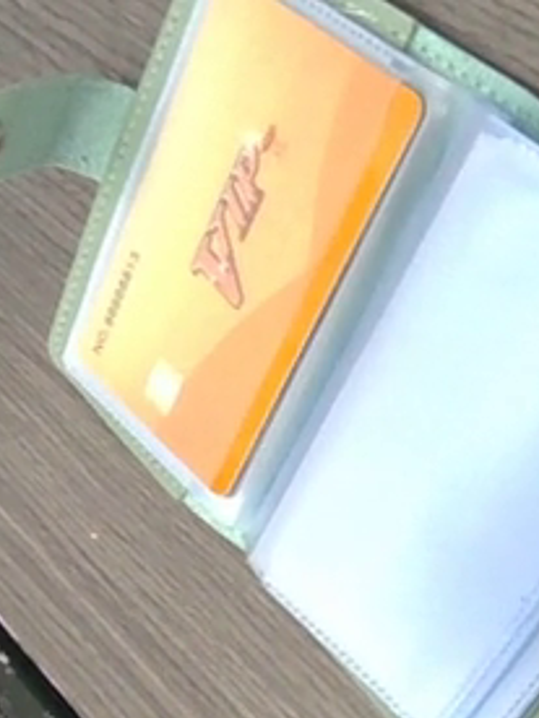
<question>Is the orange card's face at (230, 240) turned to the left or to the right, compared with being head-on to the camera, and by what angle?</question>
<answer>42 degrees left</answer>
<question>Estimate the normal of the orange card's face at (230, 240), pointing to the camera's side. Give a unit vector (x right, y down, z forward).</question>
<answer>[-0.65, 0.00, -0.76]</answer>
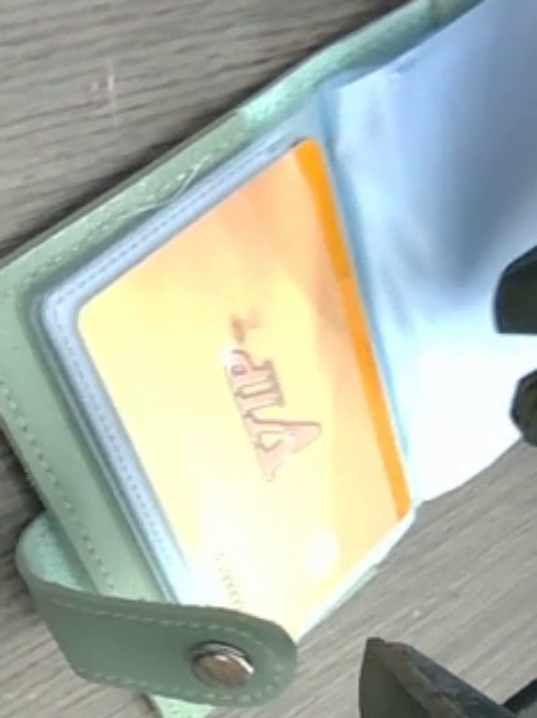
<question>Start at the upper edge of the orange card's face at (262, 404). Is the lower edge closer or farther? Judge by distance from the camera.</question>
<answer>farther</answer>
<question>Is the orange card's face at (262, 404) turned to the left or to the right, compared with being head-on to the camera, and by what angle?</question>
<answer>44 degrees right</answer>
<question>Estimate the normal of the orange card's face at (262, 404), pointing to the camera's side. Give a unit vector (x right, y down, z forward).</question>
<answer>[0.68, 0.20, -0.70]</answer>
